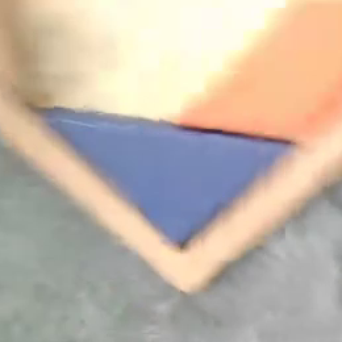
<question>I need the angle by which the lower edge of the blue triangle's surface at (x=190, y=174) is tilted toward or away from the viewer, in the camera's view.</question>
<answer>away by 18 deg</answer>
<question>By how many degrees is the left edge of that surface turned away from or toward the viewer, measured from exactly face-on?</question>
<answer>away by 20 deg</answer>
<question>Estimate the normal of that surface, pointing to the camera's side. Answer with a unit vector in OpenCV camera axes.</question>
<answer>[-0.35, 0.29, -0.89]</answer>
